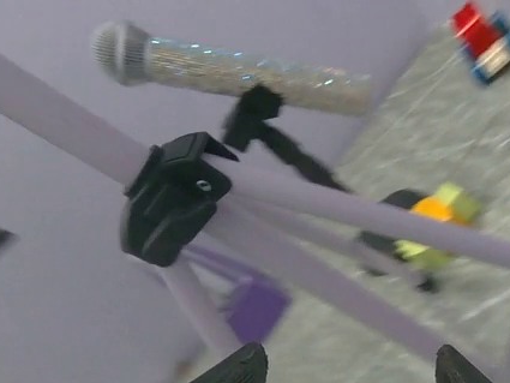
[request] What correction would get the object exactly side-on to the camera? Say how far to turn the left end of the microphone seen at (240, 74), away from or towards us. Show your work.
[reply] Ends: left (91, 46); right (371, 99)
Axis, right to left (right, down, forward): x=-0.99, y=-0.12, z=0.00
Result: Turn it towards us by 2°.
